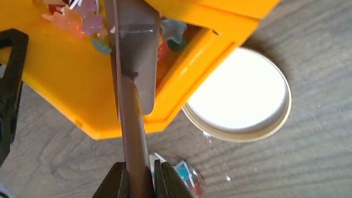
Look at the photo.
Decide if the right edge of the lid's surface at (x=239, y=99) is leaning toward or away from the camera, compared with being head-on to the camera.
Toward the camera
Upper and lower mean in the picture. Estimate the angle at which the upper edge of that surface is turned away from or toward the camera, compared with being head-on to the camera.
32 deg toward the camera
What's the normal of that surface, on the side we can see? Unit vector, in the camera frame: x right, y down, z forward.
x=-0.32, y=0.52, z=-0.79
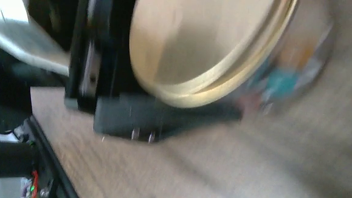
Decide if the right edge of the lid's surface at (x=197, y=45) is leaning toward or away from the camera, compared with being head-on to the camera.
Toward the camera
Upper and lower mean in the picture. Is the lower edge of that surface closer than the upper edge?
Yes
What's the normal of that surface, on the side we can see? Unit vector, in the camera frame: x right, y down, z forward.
x=-0.72, y=-0.25, z=-0.65
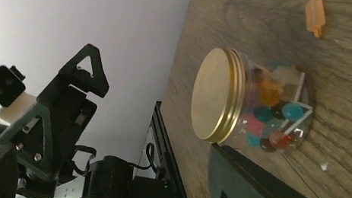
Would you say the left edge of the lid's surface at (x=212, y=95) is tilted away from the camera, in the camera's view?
Yes
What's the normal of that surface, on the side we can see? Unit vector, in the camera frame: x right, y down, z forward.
x=-0.94, y=-0.19, z=-0.27
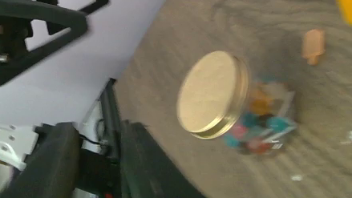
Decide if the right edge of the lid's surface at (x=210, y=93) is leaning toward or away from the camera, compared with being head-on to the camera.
Toward the camera
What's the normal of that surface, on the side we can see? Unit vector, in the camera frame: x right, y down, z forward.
x=-0.80, y=-0.37, z=-0.48
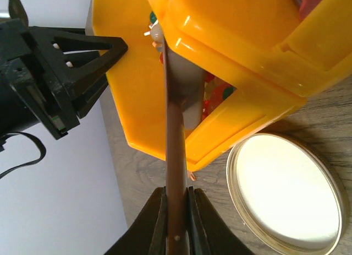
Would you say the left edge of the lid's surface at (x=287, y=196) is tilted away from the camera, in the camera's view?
Yes
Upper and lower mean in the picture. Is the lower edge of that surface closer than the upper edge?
No
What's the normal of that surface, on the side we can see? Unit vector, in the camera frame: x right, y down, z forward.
x=-0.85, y=0.19, z=-0.48
